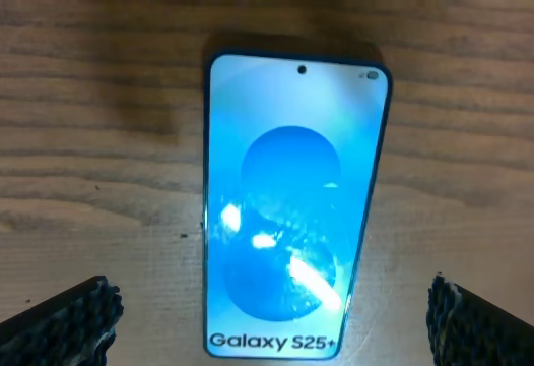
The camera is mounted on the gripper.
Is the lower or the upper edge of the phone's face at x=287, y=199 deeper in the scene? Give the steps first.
Normal (right, down, forward): x=0.02, y=0.37, z=-0.93
Result: lower
